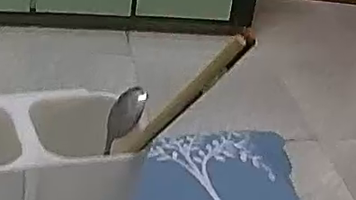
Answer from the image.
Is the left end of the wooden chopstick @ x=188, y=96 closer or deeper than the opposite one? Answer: Deeper
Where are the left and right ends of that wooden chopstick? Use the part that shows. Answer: x=120, y=158 and x=253, y=32
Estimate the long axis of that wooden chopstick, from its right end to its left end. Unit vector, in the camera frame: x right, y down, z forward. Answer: x=-0.62, y=0.58, z=0.52
